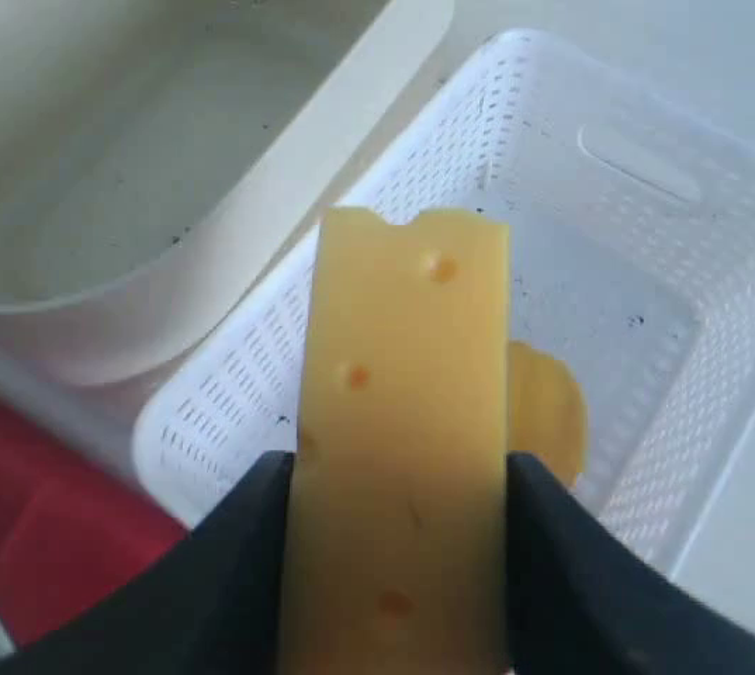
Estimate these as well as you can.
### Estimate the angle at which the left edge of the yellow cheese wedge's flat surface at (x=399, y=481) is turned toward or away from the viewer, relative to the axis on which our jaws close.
Away from the viewer by 2 deg

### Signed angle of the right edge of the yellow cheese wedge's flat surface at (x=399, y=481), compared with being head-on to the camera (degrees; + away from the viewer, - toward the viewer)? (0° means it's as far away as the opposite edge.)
0

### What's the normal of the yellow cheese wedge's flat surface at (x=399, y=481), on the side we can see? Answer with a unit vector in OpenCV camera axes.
(-0.04, -0.30, -0.95)

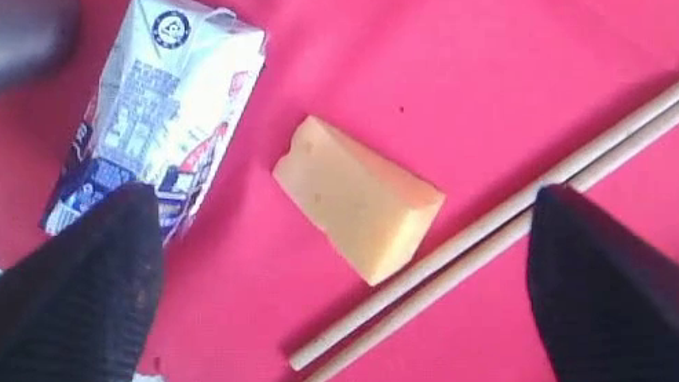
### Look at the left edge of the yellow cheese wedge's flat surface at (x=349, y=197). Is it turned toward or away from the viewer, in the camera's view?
Away from the viewer

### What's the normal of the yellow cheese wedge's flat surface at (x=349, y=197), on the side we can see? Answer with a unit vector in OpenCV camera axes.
(-0.63, -0.16, -0.76)

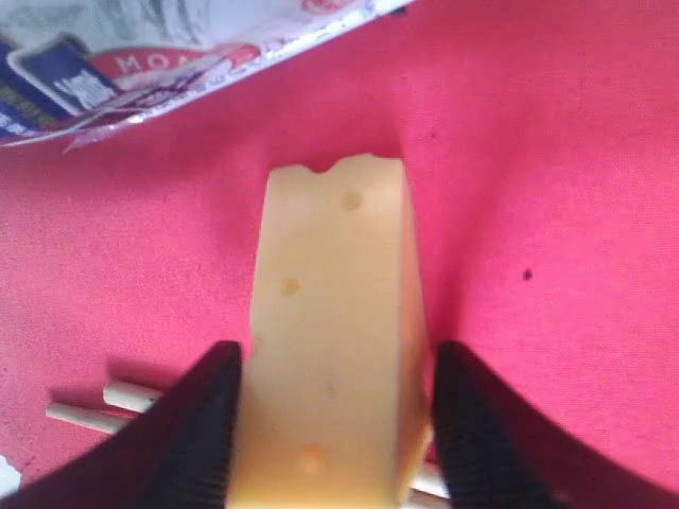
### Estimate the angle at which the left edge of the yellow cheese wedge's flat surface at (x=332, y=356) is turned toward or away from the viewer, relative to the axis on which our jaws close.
Away from the viewer by 20 deg

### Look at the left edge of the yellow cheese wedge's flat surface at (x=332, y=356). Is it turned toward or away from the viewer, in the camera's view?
Away from the viewer

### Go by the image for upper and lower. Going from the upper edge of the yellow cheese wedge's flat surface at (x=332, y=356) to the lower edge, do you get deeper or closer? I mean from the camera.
Closer

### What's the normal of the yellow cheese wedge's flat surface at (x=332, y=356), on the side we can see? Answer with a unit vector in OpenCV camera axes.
(-0.31, -0.32, -0.90)

